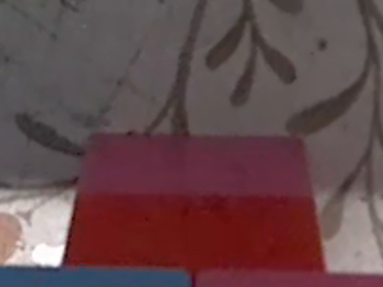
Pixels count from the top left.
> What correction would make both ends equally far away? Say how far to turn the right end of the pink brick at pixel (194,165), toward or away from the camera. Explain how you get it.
Ends: right (312,167); left (76,164)
Axis, left to right (right, down, forward): x=1.00, y=0.01, z=-0.02
Result: Turn it 1 degree away from the camera
